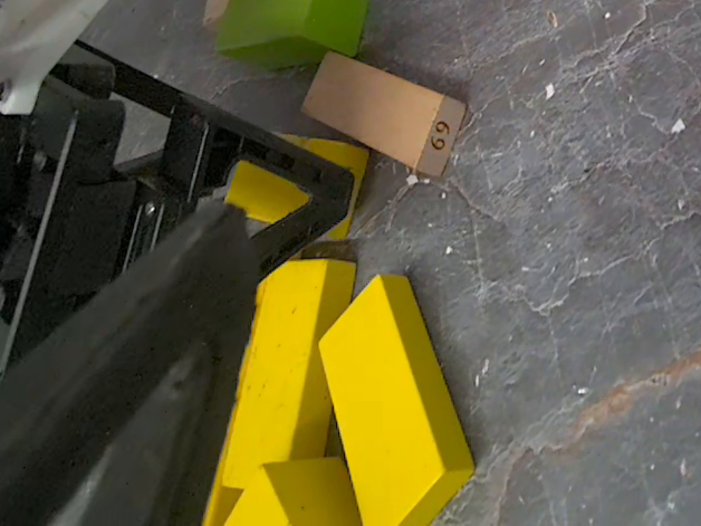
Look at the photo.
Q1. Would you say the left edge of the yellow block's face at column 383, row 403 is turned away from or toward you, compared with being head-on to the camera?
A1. away from me

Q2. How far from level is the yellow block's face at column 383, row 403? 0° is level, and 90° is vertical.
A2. 2 degrees

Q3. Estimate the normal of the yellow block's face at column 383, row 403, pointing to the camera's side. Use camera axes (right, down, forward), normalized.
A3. (-0.74, -0.13, -0.66)

